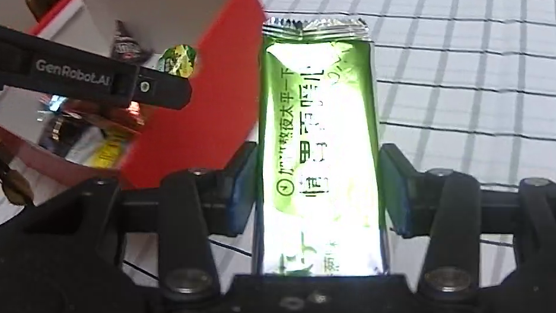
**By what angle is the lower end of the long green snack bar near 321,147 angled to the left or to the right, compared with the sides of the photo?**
to the right by 5 degrees

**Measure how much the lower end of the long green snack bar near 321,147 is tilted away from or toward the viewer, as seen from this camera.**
toward the viewer by 26 degrees

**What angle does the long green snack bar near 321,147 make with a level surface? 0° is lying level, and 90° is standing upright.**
13 degrees

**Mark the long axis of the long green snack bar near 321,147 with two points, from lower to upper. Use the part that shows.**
331,276 and 311,17

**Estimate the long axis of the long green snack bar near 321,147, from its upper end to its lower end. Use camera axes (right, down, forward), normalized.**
(0.02, 0.92, -0.39)

